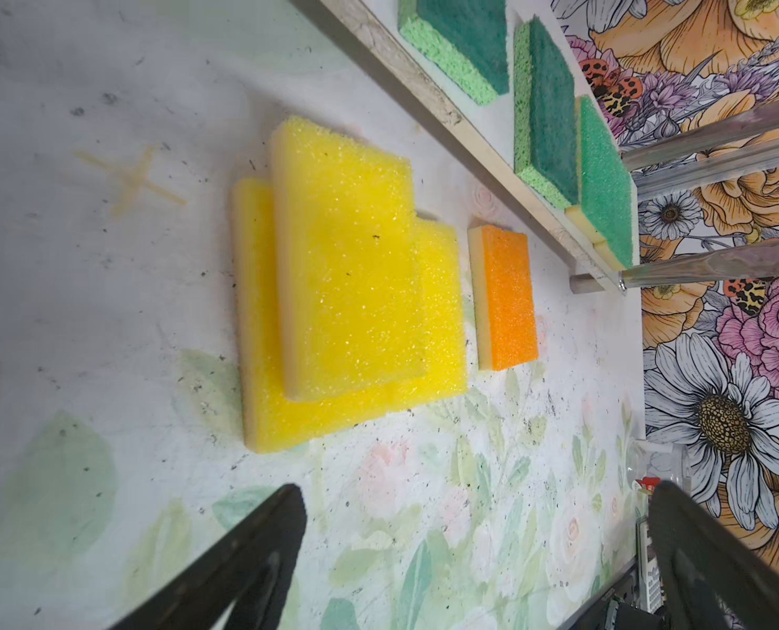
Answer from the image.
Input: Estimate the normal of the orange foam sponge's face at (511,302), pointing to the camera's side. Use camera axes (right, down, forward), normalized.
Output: [0.59, -0.07, -0.80]
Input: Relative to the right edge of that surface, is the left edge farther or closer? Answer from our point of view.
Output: closer
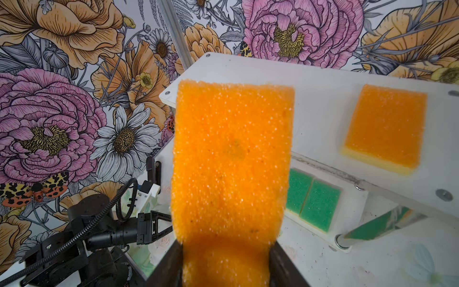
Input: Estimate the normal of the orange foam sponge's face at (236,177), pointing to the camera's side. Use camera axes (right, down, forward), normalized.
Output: [0.03, -0.08, -1.00]
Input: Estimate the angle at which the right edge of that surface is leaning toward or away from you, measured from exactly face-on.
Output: 4° away
